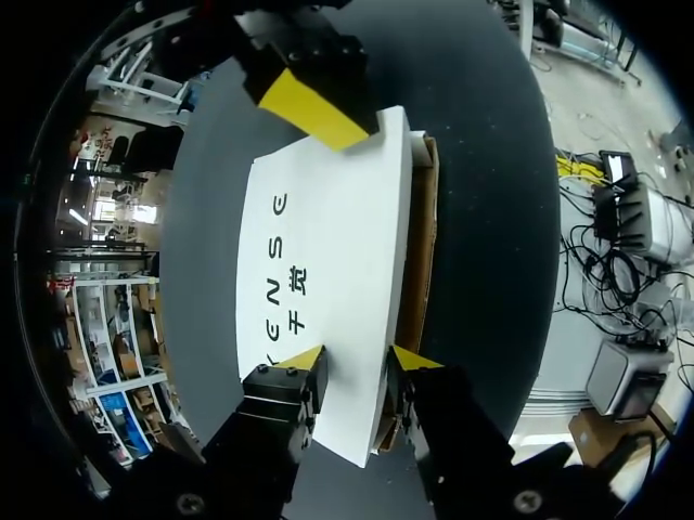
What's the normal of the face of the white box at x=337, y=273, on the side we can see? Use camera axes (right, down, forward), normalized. (-0.59, -0.02, -0.81)
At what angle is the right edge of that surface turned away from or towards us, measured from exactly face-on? 38° towards
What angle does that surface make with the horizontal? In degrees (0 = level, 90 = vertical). 6°
